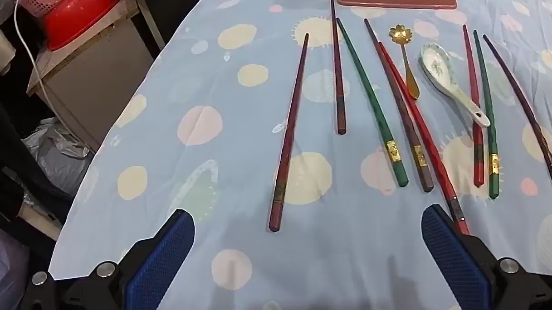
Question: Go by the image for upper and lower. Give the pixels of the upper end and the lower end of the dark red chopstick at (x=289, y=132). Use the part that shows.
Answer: (x=307, y=33) and (x=273, y=231)

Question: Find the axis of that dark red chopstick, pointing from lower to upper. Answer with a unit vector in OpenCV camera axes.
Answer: (0.16, -0.84, 0.52)

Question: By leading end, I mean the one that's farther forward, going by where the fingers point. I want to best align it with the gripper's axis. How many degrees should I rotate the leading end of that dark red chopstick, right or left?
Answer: turn it left by 8°

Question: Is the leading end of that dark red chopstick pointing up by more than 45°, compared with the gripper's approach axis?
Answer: nope

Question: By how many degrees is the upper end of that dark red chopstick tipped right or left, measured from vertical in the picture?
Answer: right by 10°

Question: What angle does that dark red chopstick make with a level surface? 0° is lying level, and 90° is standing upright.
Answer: 1°

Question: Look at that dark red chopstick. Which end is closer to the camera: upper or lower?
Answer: lower

